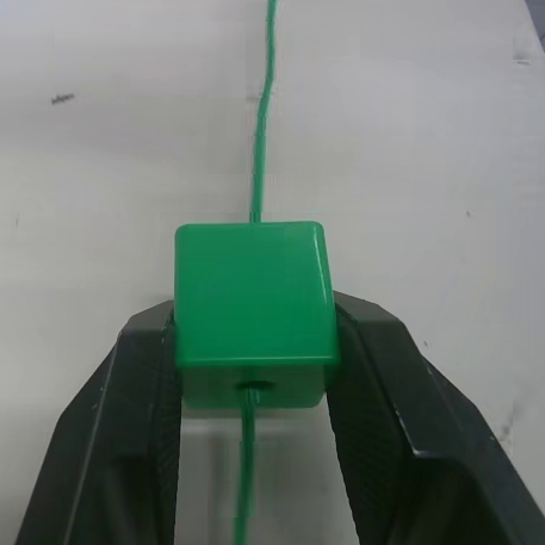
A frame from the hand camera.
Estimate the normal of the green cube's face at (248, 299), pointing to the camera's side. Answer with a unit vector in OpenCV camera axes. (0.06, -0.48, -0.87)
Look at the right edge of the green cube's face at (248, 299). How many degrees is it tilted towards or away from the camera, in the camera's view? away from the camera by 1 deg
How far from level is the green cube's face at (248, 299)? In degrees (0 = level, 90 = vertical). 5 deg
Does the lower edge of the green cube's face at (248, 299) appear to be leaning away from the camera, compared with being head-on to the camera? no
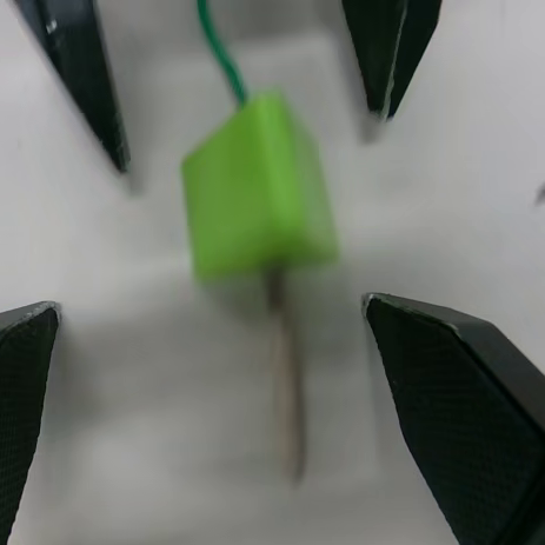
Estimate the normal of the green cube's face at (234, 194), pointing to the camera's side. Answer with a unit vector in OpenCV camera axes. (-0.75, -0.05, -0.66)
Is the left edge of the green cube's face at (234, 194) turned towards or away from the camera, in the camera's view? away from the camera
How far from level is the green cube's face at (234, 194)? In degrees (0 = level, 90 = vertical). 59 deg
